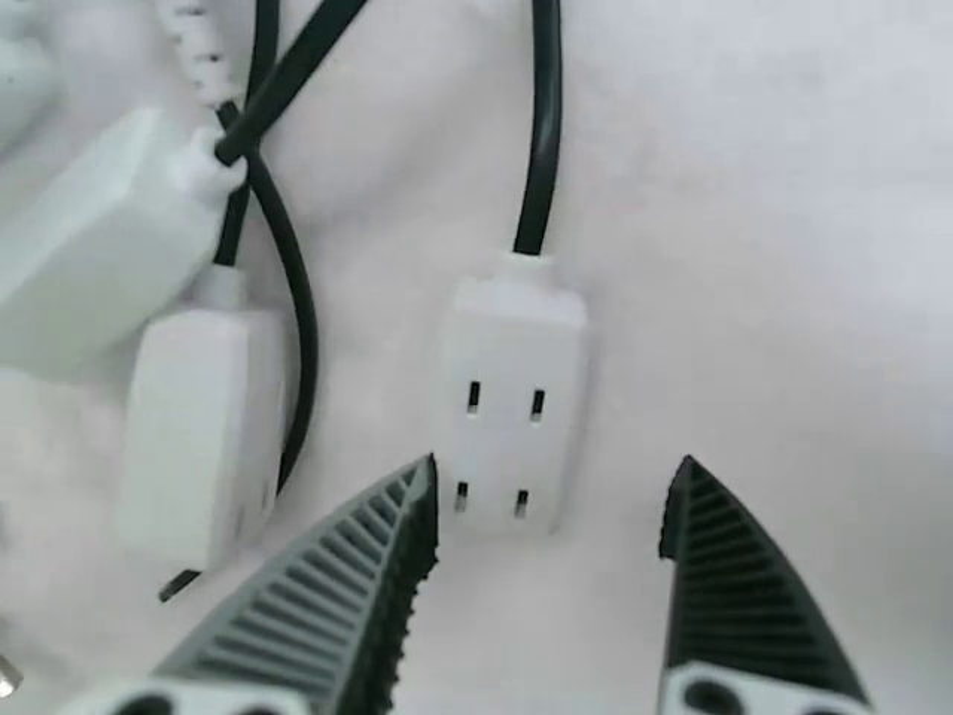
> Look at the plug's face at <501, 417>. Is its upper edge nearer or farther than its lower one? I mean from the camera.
nearer
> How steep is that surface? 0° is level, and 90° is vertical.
2 deg
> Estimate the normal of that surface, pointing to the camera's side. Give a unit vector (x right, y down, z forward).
(-0.05, 0.30, -0.95)
